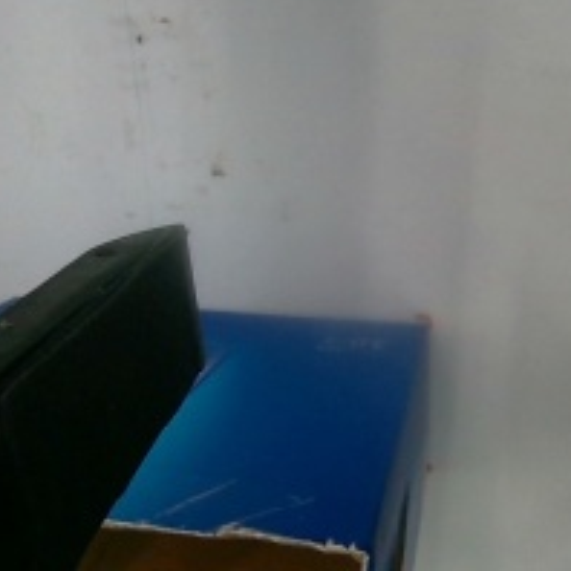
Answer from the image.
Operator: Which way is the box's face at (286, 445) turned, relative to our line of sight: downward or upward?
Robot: up
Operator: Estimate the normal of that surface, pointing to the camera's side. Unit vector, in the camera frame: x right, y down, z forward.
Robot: (-0.05, -0.92, -0.39)
